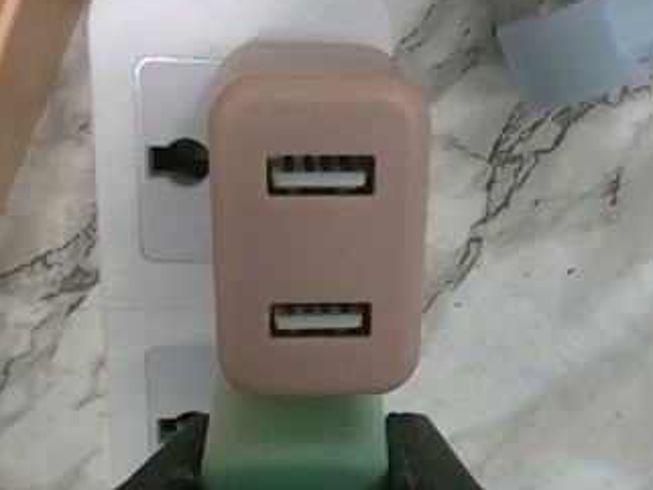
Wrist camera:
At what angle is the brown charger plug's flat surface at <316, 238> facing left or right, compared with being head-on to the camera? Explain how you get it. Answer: Normal (right, down, forward): x=0.04, y=0.26, z=-0.96
Result: 2 degrees right
